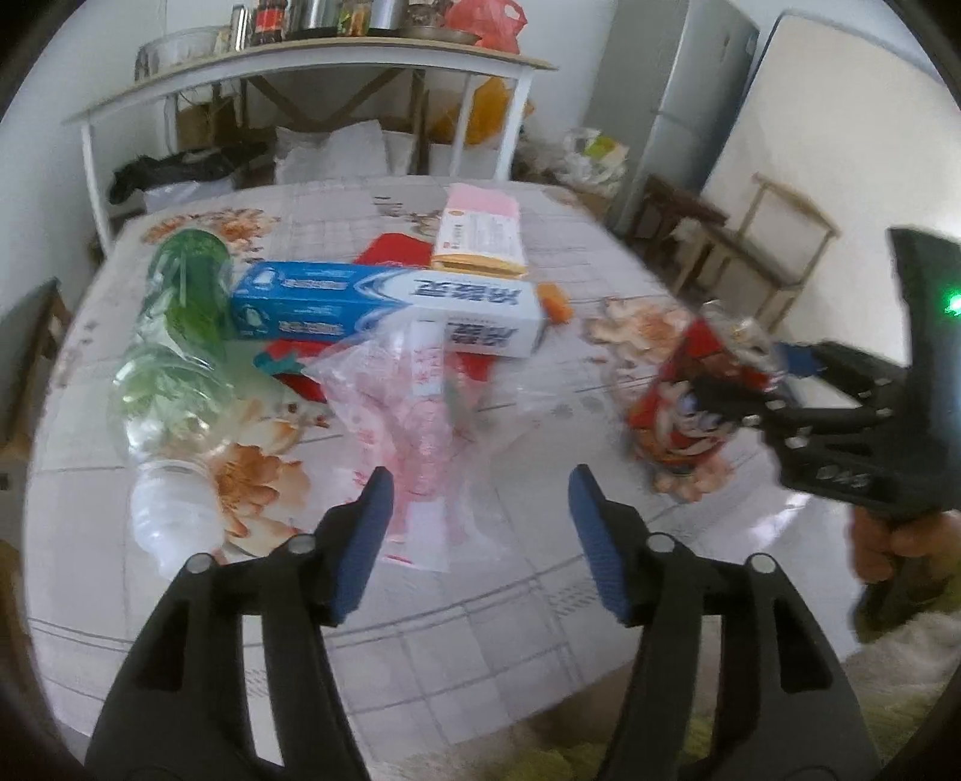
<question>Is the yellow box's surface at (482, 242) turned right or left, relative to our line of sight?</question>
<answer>right</answer>
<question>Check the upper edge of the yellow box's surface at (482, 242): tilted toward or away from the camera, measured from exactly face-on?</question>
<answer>away</answer>
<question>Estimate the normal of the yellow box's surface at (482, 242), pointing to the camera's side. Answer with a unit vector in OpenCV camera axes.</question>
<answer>(0.17, -0.65, -0.74)</answer>
